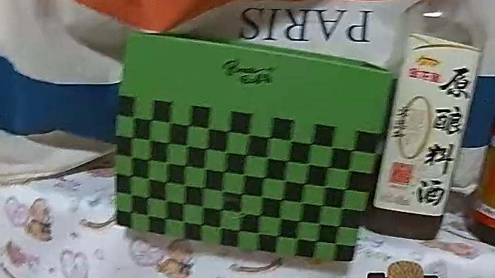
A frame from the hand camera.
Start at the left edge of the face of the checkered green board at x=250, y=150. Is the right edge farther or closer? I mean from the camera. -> closer
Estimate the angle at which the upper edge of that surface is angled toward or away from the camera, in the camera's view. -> 15 degrees toward the camera
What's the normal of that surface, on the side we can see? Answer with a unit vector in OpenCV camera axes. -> x=-0.15, y=0.23, z=-0.96
